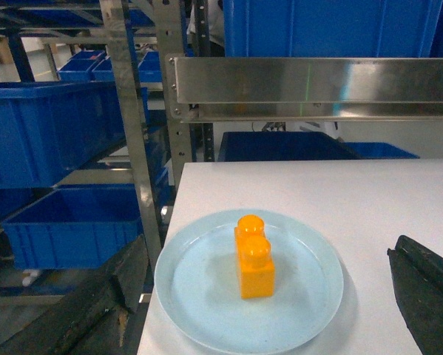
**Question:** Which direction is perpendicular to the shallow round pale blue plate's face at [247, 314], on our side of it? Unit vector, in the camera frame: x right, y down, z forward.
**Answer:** [-0.02, -0.88, -0.48]

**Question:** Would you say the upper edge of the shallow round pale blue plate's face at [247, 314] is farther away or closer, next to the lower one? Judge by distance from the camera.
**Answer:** Farther away.

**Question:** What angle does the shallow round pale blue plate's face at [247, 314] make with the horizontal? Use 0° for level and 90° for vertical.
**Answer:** 1°.

